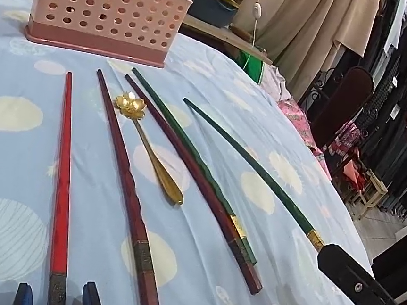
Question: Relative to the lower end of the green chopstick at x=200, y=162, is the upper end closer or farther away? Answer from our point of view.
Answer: farther away

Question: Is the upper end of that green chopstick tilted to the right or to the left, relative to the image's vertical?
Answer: left

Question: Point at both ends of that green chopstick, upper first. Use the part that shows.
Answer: x=131, y=69 and x=255, y=264

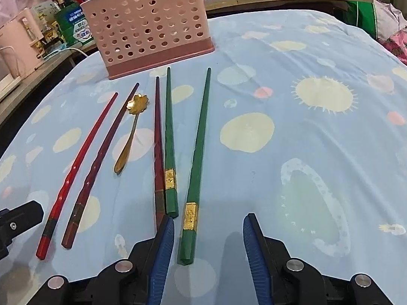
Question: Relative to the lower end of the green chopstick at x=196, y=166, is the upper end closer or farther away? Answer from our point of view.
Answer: farther away

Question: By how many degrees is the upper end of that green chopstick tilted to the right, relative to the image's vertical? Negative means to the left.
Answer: 7

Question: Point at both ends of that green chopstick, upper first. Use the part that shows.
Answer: x=209, y=67 and x=185, y=265

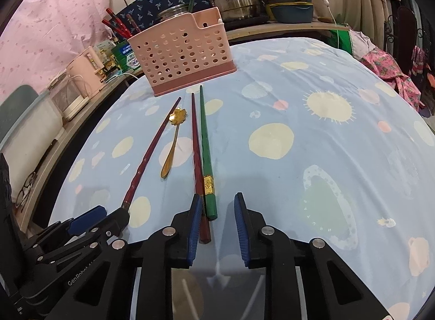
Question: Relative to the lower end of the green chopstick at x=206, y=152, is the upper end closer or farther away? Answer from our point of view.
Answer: farther away

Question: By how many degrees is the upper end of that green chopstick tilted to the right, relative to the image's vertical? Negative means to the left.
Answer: -5

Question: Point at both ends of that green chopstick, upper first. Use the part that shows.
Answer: x=200, y=85 and x=212, y=220

